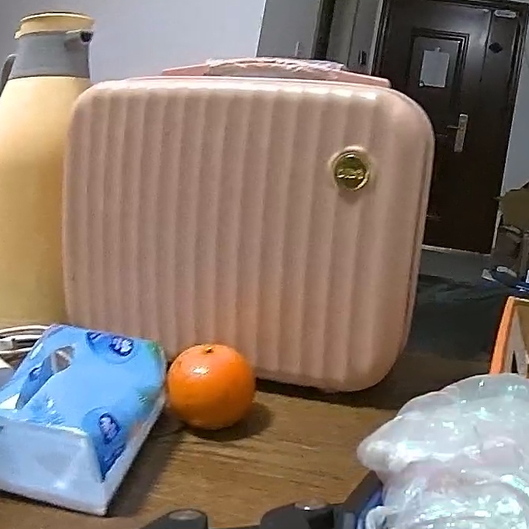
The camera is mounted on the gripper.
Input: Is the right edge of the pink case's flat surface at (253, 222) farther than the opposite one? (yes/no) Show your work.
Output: Normal (right, down, forward): [-0.33, 0.22, -0.92]
Result: No
